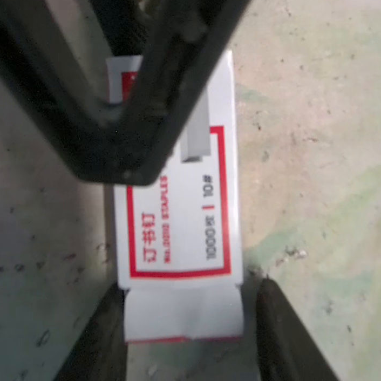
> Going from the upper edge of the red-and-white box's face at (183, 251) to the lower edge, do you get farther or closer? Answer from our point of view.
Farther
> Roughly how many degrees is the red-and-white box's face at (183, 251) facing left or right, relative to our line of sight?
Right by 2 degrees
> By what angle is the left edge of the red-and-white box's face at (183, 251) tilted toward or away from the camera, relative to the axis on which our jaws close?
Toward by 3 degrees
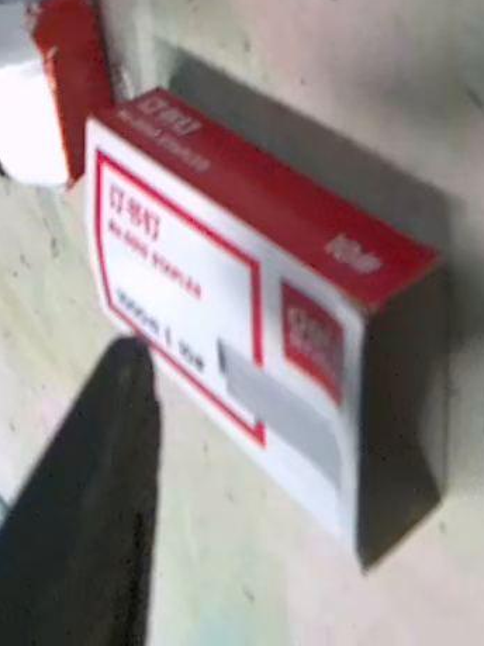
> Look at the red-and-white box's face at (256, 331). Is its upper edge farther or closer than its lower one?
Closer
